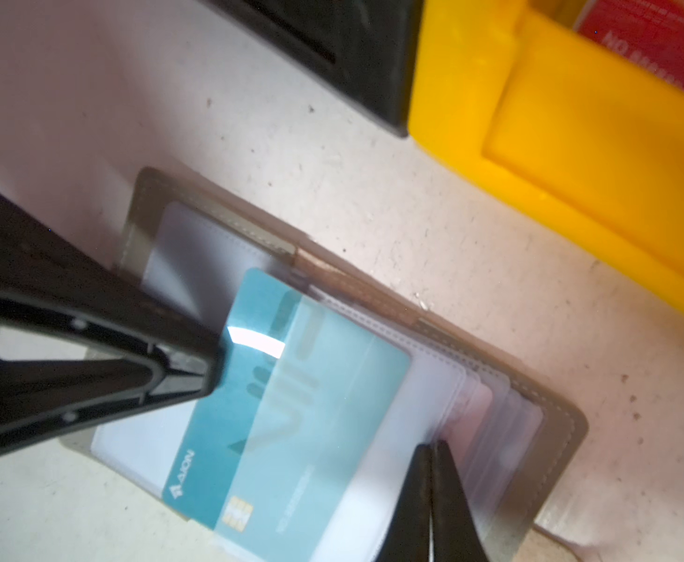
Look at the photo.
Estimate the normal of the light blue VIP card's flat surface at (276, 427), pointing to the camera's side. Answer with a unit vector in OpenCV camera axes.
x=-0.35, y=0.14, z=-0.93
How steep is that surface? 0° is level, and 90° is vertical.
4 deg
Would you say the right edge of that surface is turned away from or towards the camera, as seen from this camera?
Towards
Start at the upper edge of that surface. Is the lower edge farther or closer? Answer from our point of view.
Farther
